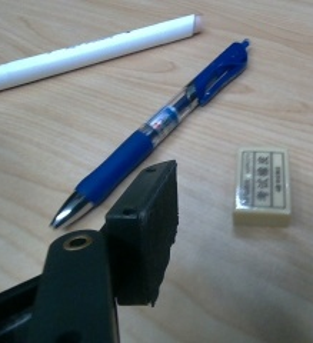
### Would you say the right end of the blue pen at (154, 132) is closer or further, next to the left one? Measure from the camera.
further

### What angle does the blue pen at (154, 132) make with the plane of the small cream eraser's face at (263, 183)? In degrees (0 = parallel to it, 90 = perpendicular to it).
3 degrees

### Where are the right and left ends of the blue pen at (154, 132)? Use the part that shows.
(250, 44) and (52, 226)

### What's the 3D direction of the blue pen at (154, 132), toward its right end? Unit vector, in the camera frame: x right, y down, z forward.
(0.65, -0.68, 0.34)

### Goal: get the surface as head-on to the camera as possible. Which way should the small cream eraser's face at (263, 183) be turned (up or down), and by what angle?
turn it down by 31 degrees

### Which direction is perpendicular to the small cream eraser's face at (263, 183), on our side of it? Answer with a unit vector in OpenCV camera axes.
(-0.25, -0.55, -0.80)

